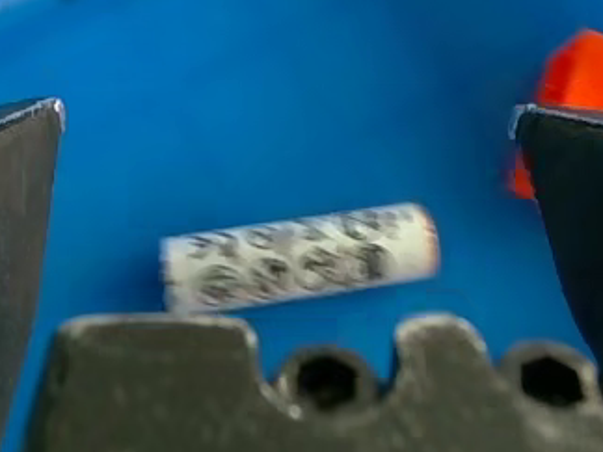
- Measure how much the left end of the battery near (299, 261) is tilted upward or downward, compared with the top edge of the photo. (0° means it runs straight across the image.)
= Down by 10°.
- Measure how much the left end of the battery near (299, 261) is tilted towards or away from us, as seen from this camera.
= Towards by 5°.
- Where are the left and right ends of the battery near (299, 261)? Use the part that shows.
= (163, 284) and (438, 236)
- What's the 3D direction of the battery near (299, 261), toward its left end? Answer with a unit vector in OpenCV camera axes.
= x=-0.98, y=0.17, z=-0.09
